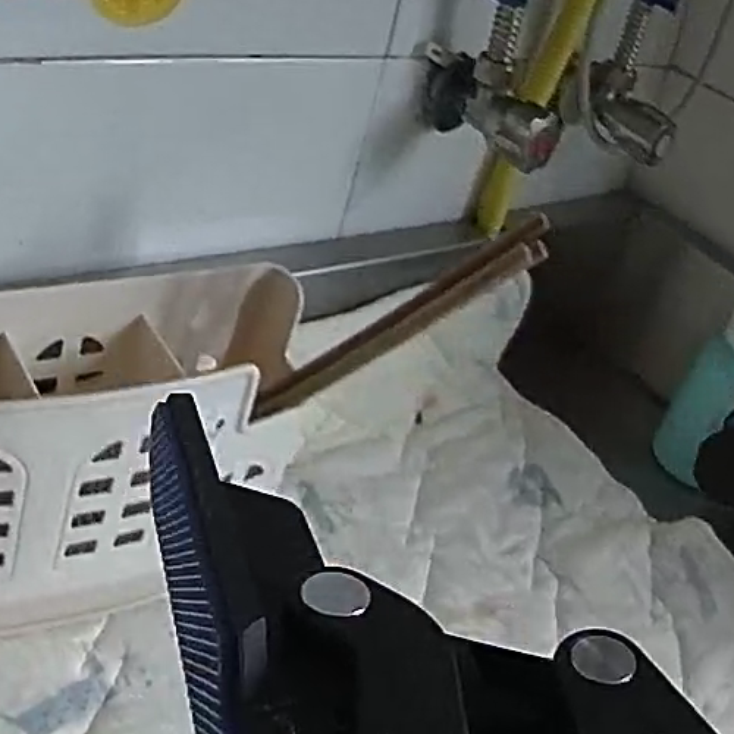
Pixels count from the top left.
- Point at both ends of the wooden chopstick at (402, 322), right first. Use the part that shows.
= (550, 225) and (250, 413)
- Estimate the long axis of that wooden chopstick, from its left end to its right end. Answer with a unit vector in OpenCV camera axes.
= x=0.80, y=-0.46, z=-0.37
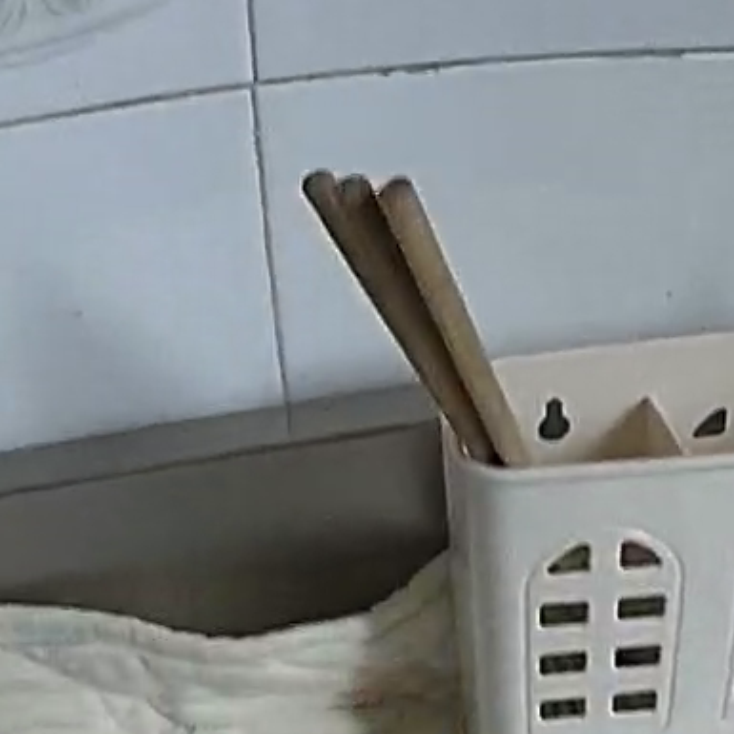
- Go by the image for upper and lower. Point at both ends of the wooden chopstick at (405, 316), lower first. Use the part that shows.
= (489, 467) and (322, 165)
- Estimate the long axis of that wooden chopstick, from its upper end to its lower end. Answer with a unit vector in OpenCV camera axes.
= x=0.40, y=0.64, z=0.66
